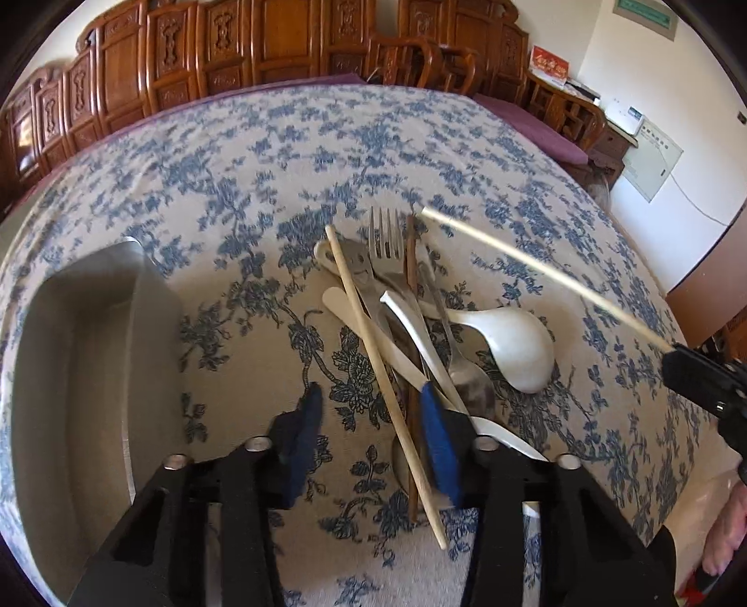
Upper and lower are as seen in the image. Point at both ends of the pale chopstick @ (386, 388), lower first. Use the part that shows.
(447, 548) and (327, 224)

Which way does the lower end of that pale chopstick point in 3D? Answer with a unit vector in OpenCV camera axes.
x=0.32, y=0.81, z=-0.48

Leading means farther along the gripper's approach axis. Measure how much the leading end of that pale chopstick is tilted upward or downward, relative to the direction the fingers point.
Up by 46°.

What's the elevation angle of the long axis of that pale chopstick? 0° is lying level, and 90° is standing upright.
0°.

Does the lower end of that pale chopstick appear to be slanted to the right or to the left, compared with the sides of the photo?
Right.

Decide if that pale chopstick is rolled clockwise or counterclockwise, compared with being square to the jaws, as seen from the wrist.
CCW.

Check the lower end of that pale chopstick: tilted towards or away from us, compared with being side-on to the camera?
Towards.

